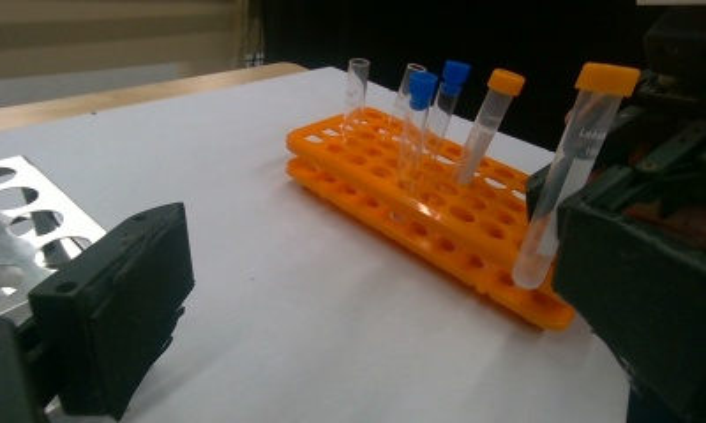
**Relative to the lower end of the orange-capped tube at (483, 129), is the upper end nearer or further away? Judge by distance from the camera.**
nearer

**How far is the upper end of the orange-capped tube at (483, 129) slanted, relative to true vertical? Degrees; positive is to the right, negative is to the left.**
3

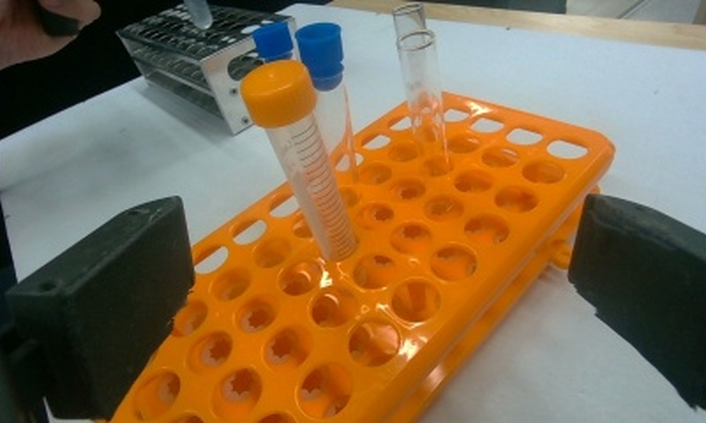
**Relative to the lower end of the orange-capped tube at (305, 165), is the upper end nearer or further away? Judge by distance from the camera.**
nearer

